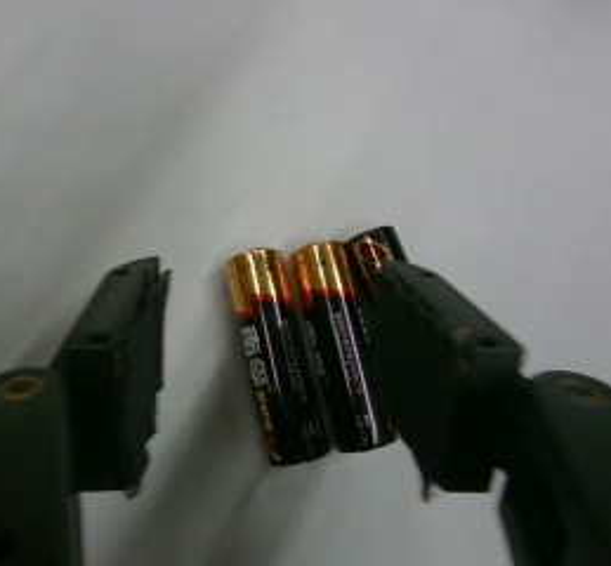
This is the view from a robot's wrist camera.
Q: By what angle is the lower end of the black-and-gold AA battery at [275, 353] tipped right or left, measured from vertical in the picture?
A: right by 14°
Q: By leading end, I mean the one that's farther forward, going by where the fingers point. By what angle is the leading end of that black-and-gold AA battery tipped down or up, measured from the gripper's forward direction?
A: up by 60°
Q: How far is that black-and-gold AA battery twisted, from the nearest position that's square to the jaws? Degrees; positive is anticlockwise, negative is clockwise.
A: 14
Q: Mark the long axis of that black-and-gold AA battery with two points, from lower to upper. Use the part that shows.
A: [302, 461] and [250, 251]
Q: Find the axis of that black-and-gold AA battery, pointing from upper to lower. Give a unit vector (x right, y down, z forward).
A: [0.25, 0.95, -0.18]
